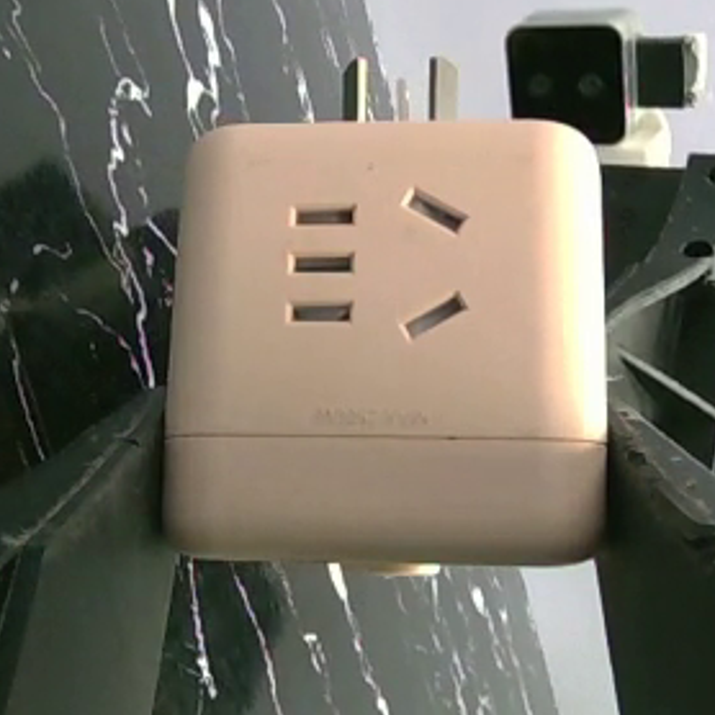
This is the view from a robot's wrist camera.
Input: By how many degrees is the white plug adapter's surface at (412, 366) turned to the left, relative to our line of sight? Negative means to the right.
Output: 2
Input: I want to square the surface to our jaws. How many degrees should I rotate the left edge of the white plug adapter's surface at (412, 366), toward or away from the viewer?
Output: Turn it 3 deg toward the viewer
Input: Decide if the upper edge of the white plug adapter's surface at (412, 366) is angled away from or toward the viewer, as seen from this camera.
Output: Away
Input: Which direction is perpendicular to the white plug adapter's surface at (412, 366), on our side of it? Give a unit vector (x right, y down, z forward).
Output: (-0.09, -0.22, -0.97)
